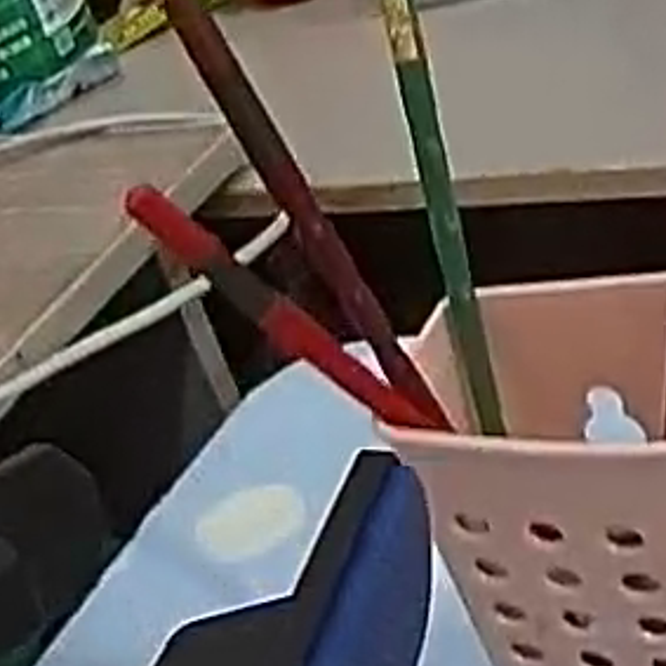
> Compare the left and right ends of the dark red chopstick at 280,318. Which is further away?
The right end
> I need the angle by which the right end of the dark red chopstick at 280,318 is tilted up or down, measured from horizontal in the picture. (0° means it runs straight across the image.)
Down by 39 deg
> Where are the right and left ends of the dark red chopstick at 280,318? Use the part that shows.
435,440 and 129,193
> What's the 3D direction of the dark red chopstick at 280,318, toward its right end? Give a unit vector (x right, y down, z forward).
x=0.70, y=0.56, z=0.45
